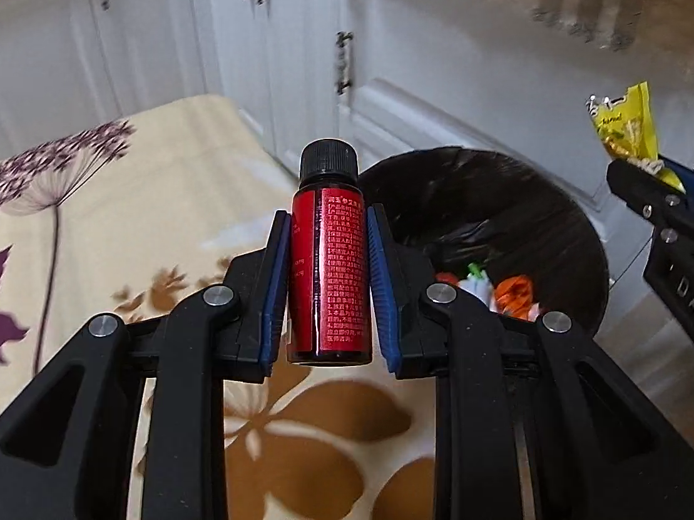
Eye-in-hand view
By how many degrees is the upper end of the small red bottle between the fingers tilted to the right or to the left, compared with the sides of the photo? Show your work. Ends: upper <326, 139>; lower <329, 366>
Result: to the left by 1 degree
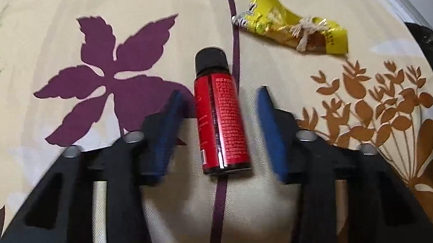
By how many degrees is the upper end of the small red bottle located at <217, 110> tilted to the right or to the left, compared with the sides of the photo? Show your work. Ends: upper <207, 47>; lower <229, 173>
Result: to the left by 10 degrees
